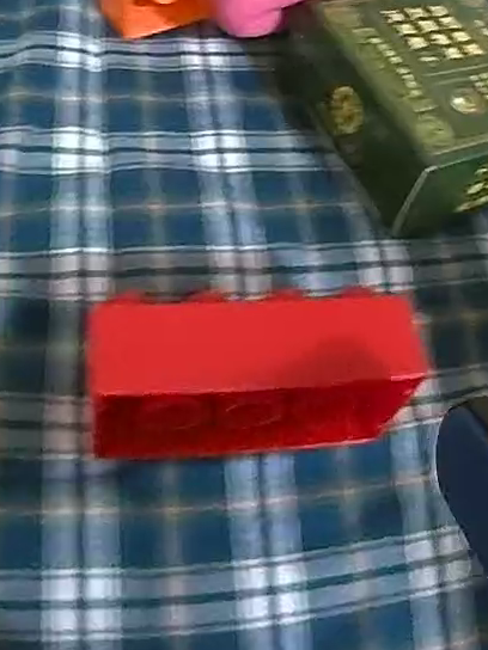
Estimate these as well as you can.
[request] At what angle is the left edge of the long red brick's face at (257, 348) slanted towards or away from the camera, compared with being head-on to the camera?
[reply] 12° towards
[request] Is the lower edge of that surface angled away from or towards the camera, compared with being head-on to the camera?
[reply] Towards
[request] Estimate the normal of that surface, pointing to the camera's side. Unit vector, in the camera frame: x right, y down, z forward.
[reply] x=0.18, y=-0.44, z=-0.88
